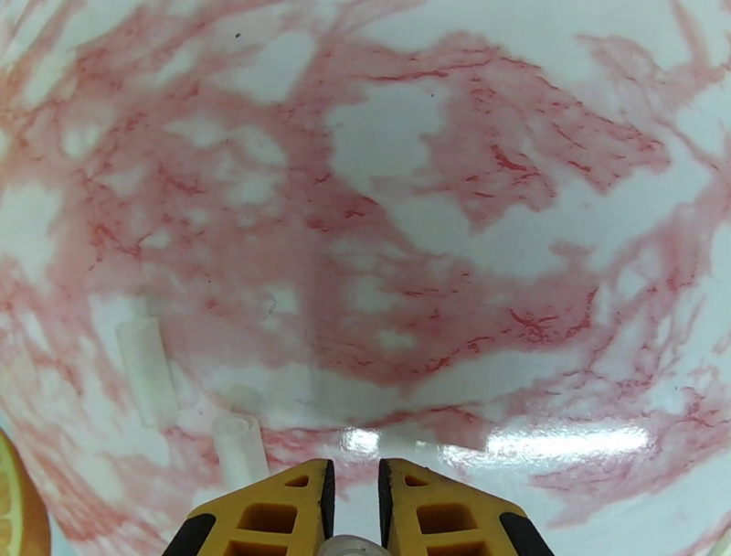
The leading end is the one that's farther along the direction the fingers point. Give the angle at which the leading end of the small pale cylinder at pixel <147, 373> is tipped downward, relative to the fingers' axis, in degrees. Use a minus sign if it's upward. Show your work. Ends: upper <135, 317>; lower <164, 428>
Axis, lower to upper (right, down, forward): x=-0.06, y=-0.98, z=-0.19
Fingers: x=-0.02, y=-0.45, z=0.89
Result: -74
